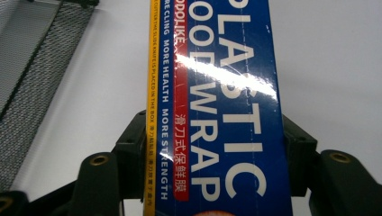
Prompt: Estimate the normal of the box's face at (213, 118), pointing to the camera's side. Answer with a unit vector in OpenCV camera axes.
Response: x=-0.03, y=-0.23, z=-0.97

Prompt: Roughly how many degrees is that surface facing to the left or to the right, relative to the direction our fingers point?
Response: to the left by 2 deg

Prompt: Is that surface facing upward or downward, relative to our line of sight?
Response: upward

